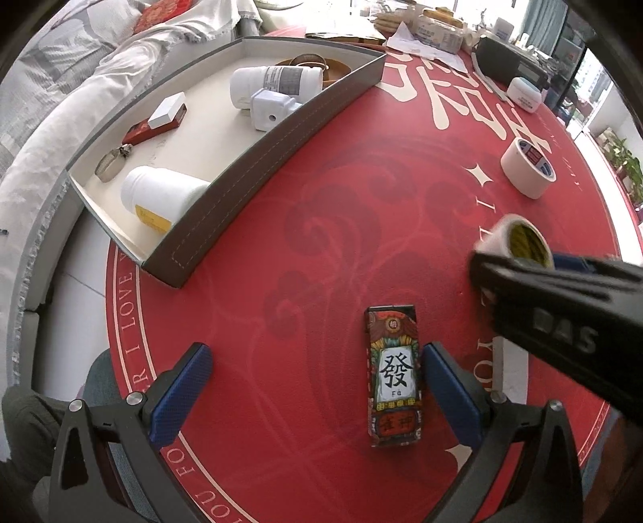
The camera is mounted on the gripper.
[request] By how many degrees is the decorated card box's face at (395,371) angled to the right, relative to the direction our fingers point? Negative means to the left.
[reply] -4
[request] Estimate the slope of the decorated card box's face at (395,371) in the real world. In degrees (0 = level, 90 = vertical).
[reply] 3 degrees
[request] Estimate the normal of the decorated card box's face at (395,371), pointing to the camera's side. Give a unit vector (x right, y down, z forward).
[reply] (-0.02, -0.41, -0.91)
